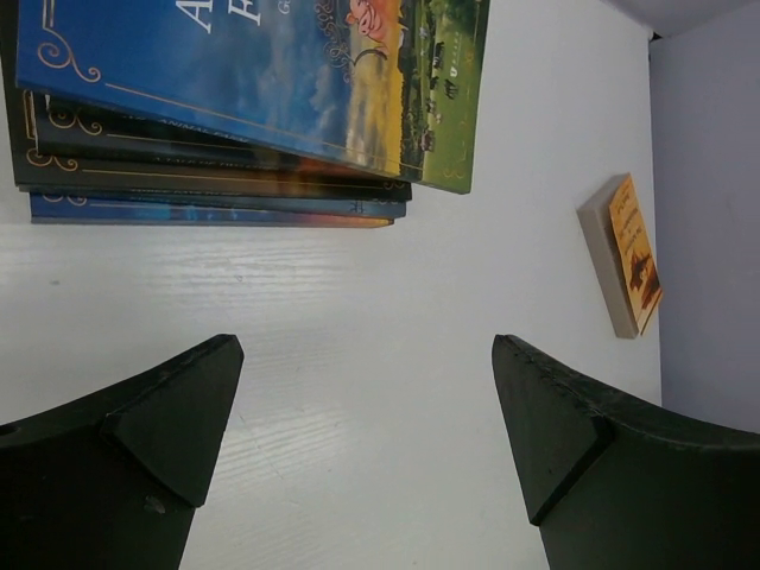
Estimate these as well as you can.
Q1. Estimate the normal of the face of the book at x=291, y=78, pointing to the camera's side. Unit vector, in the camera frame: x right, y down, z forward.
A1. (0.60, 0.11, -0.79)

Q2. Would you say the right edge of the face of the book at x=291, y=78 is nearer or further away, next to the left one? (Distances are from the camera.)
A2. Further away

